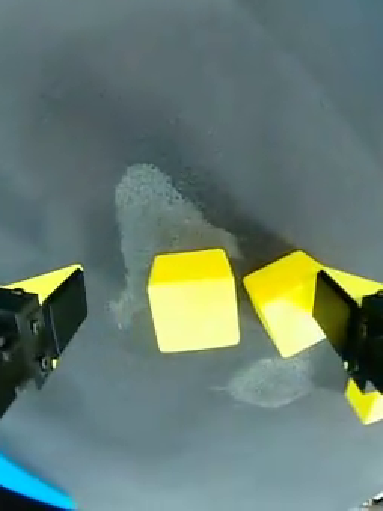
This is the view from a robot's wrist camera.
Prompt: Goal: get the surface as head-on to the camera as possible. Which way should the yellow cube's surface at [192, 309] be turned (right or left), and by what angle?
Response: Turn it 4° left

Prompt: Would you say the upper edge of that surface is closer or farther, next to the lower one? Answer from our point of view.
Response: Closer

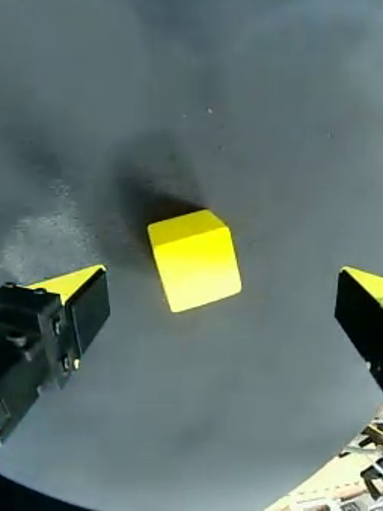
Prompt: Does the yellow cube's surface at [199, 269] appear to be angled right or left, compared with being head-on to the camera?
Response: Right

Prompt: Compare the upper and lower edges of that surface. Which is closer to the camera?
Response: The upper edge

